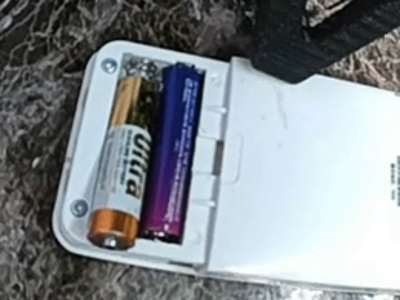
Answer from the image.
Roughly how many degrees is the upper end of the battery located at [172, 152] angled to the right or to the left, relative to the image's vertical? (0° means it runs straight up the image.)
9 degrees to the right

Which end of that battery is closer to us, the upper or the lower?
the lower end

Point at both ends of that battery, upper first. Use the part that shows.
[186, 65] and [158, 240]

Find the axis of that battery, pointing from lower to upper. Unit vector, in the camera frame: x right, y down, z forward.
[0.13, -0.96, 0.26]

